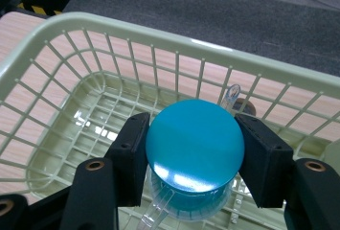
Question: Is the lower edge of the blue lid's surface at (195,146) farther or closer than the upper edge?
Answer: Closer

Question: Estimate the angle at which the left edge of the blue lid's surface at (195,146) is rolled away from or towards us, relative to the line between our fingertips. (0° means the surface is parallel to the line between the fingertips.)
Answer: Away from us by 2 deg

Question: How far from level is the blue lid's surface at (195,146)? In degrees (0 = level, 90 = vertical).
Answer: 9 deg

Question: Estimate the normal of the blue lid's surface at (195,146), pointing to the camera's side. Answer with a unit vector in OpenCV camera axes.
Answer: x=-0.03, y=-0.51, z=-0.86

